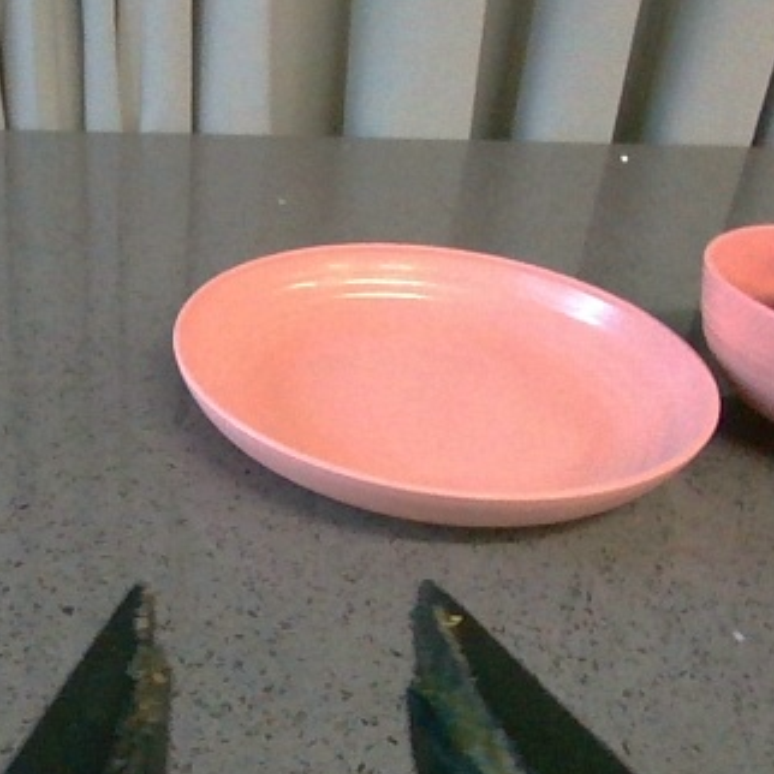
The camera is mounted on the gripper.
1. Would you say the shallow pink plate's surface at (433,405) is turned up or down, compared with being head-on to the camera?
Up.
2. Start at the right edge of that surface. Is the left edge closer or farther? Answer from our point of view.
Closer.
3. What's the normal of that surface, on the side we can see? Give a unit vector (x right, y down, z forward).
(0.12, -0.85, -0.52)
